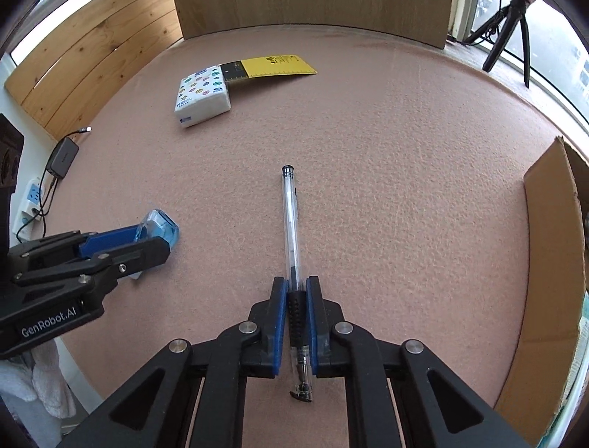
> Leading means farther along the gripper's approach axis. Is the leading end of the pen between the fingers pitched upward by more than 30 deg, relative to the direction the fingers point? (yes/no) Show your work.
Ends: upper x=287, y=165; lower x=303, y=402
Axis, lower to upper (right, down, forward): (-0.06, -0.92, 0.39)
Fingers: (0.00, -0.25, 0.97)
Result: yes
